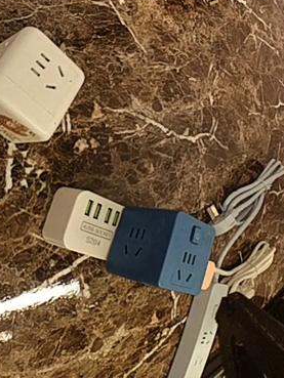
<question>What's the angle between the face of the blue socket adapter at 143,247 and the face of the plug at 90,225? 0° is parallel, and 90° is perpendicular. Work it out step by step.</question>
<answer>Normal (right, down, forward): [-0.63, -0.36, -0.69]
Other normal: [0.73, 0.05, -0.68]
Result: 89°</answer>
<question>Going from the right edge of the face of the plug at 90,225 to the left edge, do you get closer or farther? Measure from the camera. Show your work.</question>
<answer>Normal (right, down, forward): [0.73, 0.05, -0.68]
Result: closer</answer>
